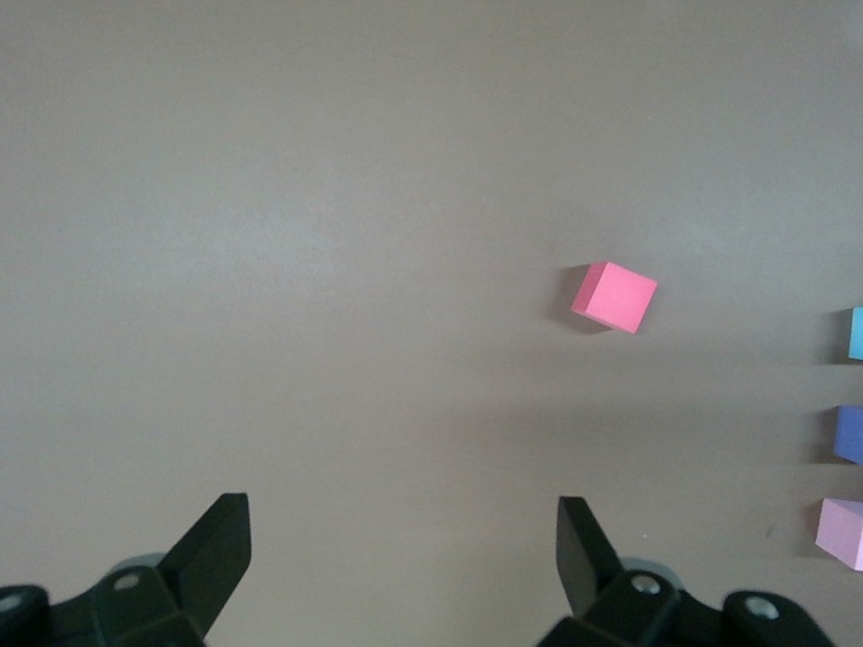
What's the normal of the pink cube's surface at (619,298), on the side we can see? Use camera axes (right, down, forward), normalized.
x=0.00, y=0.06, z=-1.00
